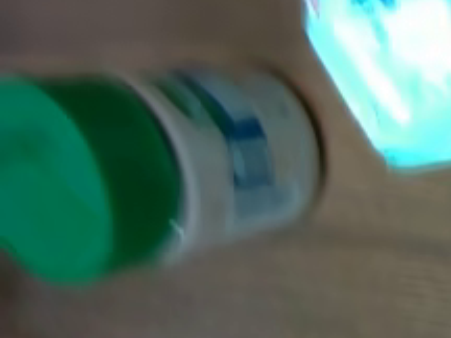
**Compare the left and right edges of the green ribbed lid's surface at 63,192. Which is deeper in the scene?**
left

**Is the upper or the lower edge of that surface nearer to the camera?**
upper

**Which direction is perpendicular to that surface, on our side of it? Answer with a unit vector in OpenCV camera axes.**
(-0.76, 0.19, -0.62)

